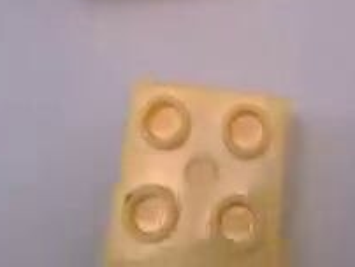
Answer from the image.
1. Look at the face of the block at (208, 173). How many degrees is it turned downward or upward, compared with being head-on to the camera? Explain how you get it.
Normal (right, down, forward): [-0.08, -0.15, -0.99]
Result: up by 6 degrees
